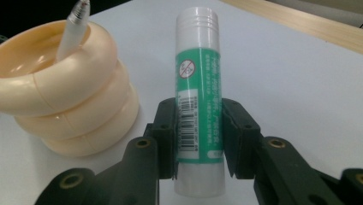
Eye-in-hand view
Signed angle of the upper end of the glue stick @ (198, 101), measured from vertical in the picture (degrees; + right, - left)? -2
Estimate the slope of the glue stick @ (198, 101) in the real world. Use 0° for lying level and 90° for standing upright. 31°
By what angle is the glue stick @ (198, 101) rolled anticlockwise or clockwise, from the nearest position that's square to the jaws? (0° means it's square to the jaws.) Anticlockwise by 1°
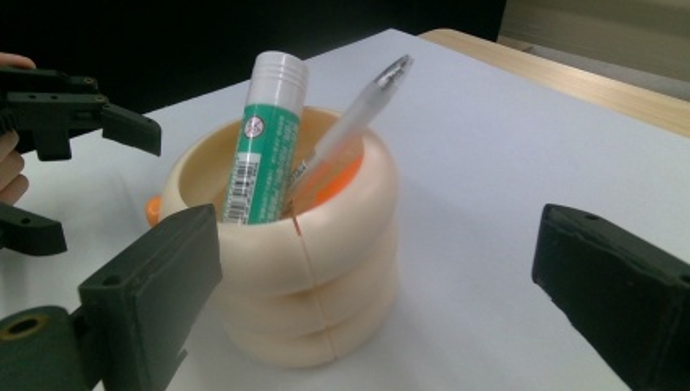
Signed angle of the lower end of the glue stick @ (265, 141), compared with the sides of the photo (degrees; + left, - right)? 11
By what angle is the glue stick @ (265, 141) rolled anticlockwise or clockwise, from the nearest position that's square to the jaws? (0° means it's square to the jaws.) Clockwise by 9°
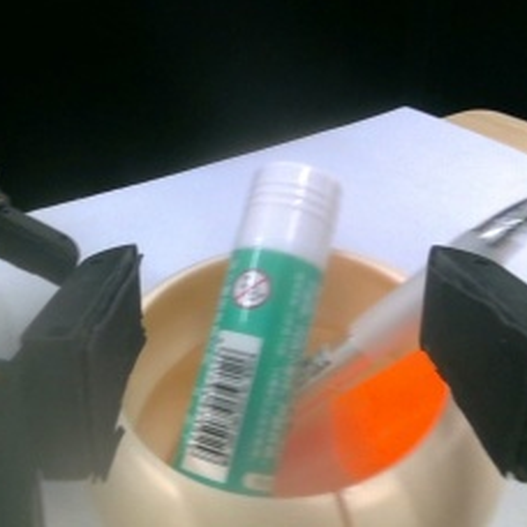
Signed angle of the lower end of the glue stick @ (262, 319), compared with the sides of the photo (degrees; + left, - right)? 16
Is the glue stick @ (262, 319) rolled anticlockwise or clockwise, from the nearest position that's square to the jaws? Clockwise
